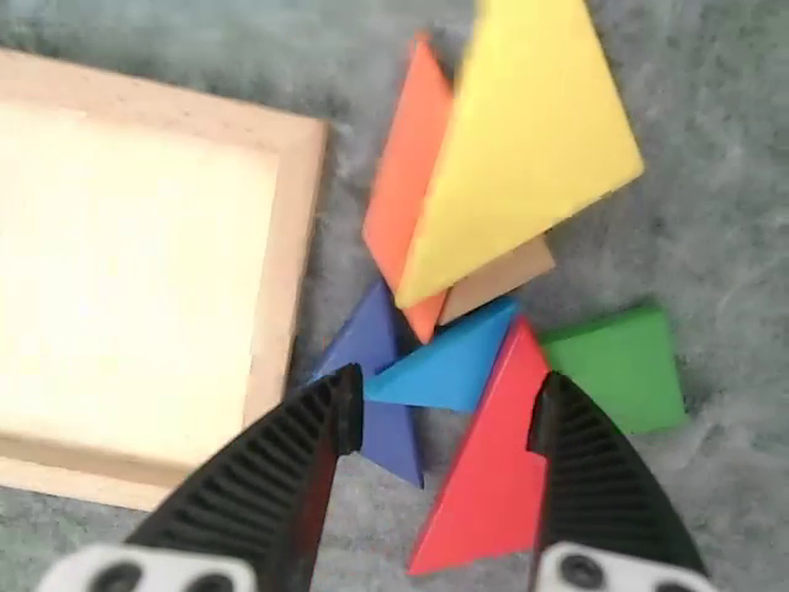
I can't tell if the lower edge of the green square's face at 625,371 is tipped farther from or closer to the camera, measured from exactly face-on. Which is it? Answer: farther
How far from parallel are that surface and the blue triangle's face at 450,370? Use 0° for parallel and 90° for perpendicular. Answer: 13°
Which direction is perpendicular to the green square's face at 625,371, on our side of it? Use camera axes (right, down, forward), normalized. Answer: (-0.01, 0.33, -0.95)
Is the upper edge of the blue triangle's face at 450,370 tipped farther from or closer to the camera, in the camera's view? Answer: closer
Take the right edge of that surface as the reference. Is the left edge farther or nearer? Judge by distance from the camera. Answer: nearer
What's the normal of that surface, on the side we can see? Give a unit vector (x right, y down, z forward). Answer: (0.20, 0.25, -0.95)
